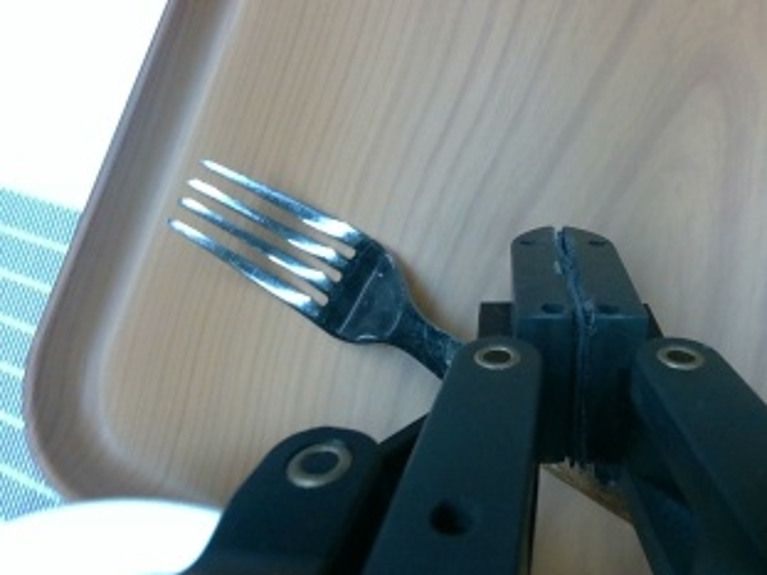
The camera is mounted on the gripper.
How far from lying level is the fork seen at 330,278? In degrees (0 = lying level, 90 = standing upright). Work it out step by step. Ends: left 185,183; right 455,359
Axis, right to left (right, down, forward): x=-0.72, y=-0.46, z=0.52
Up: x=-0.47, y=-0.19, z=-0.86
Result: 1 degree
